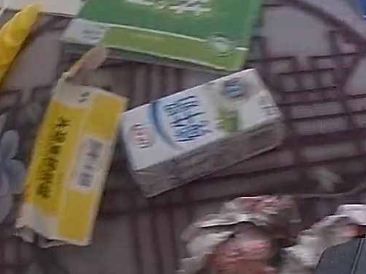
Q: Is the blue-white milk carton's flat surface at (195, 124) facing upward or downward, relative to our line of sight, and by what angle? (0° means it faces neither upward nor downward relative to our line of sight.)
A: 36 deg up
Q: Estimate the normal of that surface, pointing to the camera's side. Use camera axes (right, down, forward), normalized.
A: (-0.16, -0.56, -0.81)
